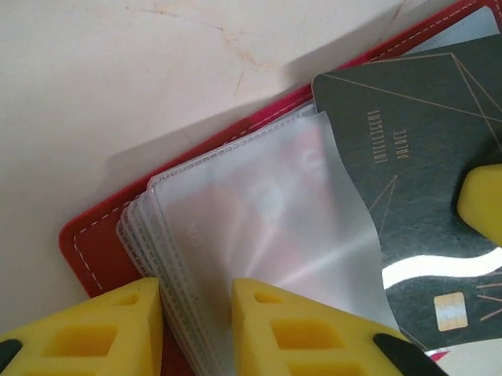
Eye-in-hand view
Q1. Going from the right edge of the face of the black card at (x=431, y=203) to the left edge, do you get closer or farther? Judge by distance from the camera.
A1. closer

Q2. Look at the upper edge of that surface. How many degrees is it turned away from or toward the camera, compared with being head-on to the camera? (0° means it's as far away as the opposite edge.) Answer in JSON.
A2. {"direction": "toward", "degrees": 15}

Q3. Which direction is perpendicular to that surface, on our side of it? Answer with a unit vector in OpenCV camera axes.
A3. (0.19, 0.19, -0.96)

